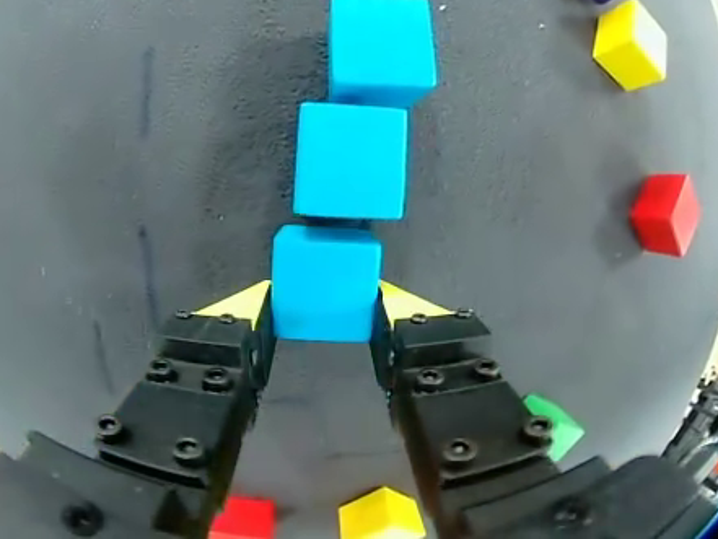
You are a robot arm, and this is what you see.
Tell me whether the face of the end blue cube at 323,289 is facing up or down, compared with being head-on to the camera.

Down

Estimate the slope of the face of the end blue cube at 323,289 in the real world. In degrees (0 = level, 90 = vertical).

3°

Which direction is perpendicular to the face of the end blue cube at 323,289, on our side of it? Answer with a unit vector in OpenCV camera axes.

x=0.07, y=0.27, z=-0.96

